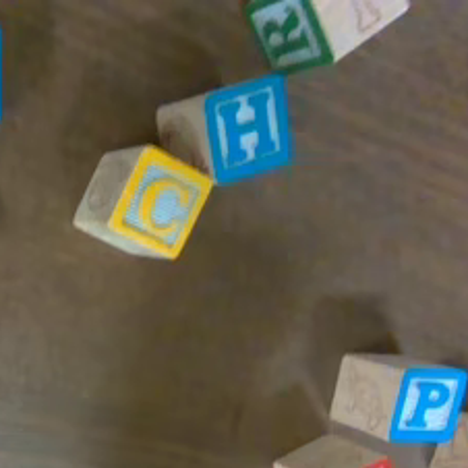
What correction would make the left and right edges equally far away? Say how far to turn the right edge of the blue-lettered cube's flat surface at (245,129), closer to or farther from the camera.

turn it closer to the camera by 35 deg

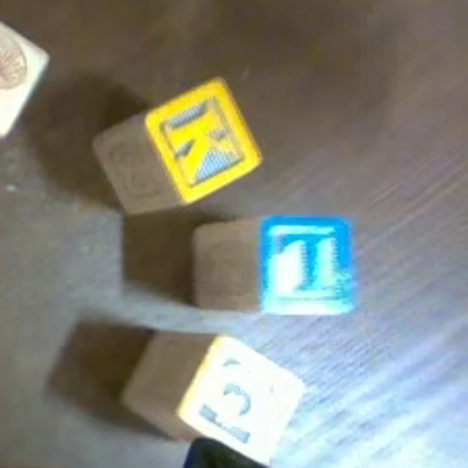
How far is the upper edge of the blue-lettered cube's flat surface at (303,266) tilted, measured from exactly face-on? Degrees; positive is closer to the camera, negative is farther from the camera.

-6

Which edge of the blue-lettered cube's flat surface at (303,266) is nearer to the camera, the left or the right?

left

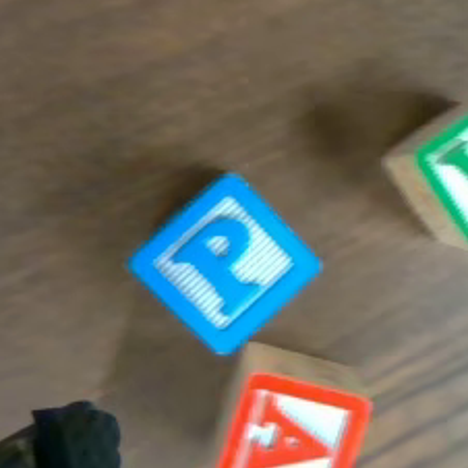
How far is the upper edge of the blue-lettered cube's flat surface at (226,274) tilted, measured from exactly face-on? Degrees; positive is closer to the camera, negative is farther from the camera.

7

